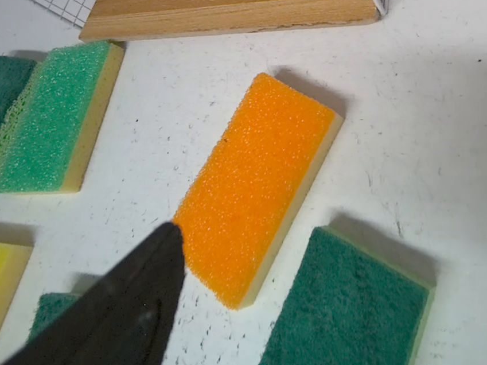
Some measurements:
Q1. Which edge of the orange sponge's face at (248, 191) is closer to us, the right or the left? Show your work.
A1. Normal (right, down, forward): (-0.53, -0.14, -0.84)
Result: The right edge.

